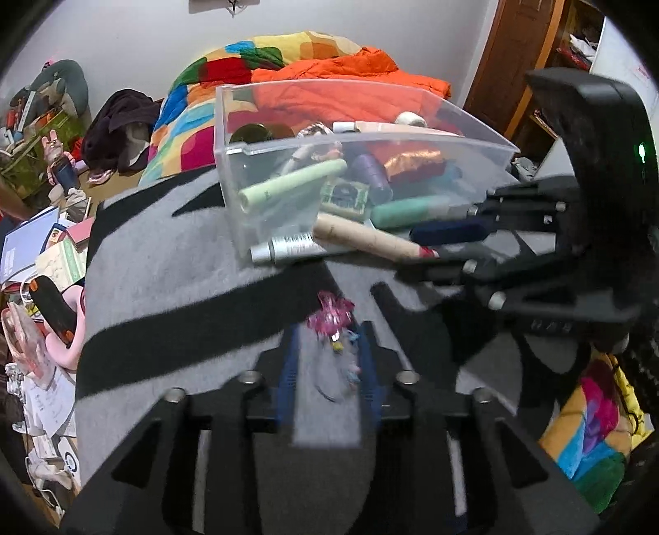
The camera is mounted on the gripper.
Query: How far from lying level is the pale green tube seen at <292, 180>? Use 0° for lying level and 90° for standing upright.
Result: 15°.
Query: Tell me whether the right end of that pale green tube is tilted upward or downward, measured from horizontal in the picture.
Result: Upward.
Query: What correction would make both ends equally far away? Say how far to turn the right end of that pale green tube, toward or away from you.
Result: Turn it toward me by 5°.
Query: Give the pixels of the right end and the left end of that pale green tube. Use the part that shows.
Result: <346, 162> and <239, 202>
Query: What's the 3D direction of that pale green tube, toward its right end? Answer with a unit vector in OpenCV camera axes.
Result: [0.92, -0.38, 0.10]
